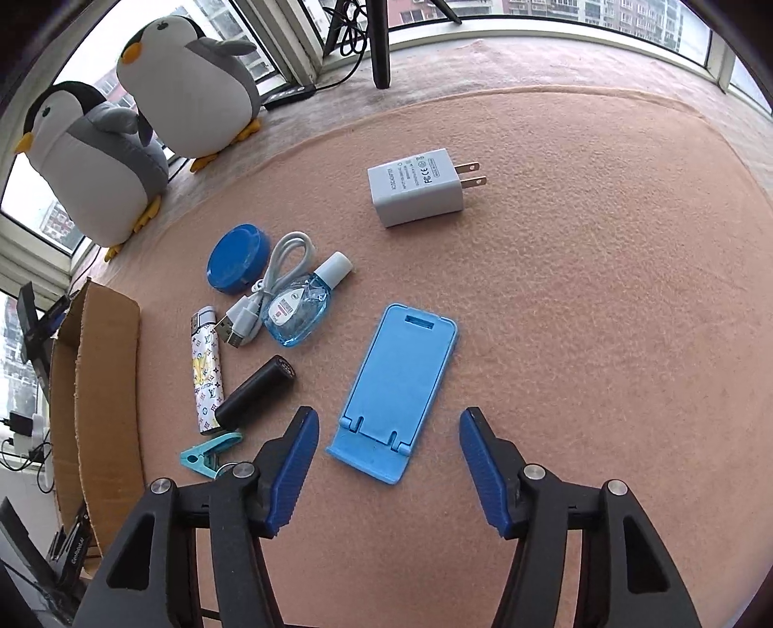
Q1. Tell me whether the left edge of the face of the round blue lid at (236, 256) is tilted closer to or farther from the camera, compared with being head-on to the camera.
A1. Farther.

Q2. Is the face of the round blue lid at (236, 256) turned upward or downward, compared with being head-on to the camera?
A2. Up.

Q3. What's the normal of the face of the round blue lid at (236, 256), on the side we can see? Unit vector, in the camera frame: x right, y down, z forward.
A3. [-0.25, -0.32, -0.91]

